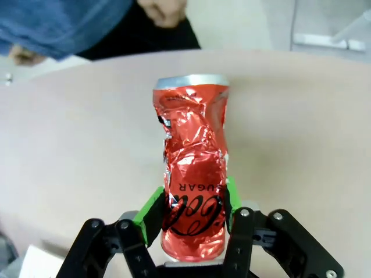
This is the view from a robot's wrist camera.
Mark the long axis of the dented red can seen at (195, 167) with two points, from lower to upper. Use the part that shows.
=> (193, 260) and (195, 74)
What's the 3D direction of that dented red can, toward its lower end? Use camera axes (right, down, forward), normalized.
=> [0.00, 1.00, 0.04]
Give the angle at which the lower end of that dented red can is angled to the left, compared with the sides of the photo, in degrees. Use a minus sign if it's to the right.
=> 0
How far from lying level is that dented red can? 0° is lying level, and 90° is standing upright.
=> 5 deg
